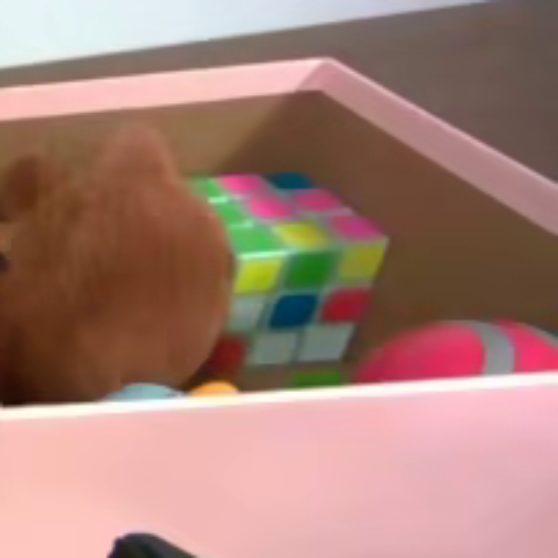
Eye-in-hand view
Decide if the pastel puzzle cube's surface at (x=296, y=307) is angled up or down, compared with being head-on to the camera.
down
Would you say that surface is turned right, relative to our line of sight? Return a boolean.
true
